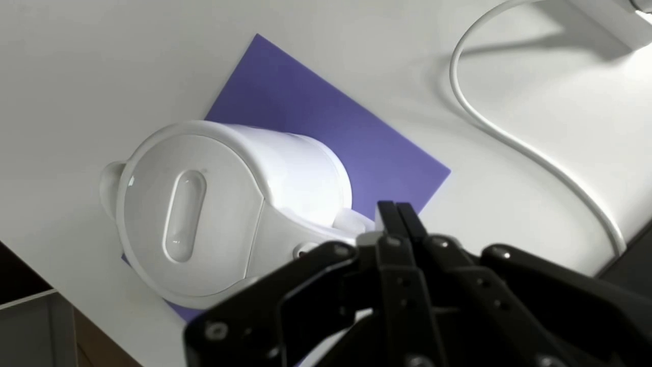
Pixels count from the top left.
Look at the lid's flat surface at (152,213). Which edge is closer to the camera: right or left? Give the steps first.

Normal (right, down, forward): [-0.26, 0.03, -0.97]
Result: Right

